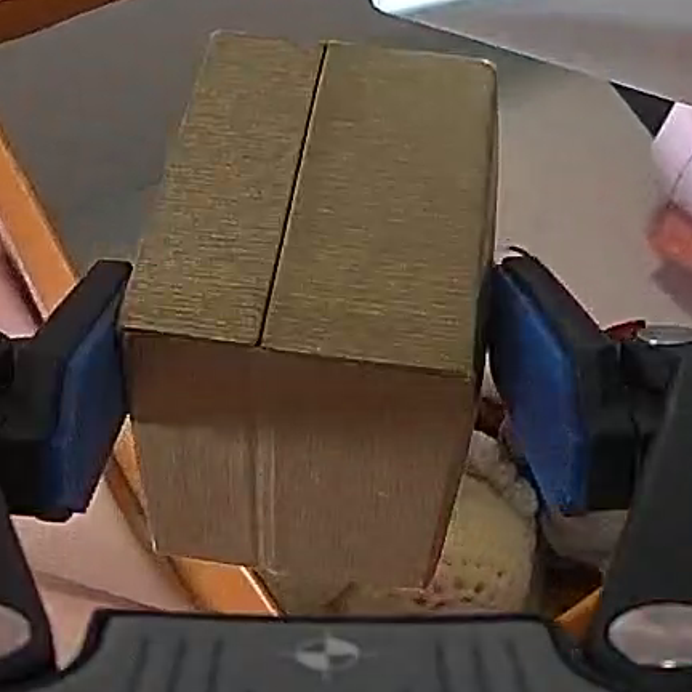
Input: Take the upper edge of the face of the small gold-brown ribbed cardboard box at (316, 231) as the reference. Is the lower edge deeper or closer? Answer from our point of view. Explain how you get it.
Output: Normal (right, down, forward): (0.05, -0.54, -0.84)
Result: closer
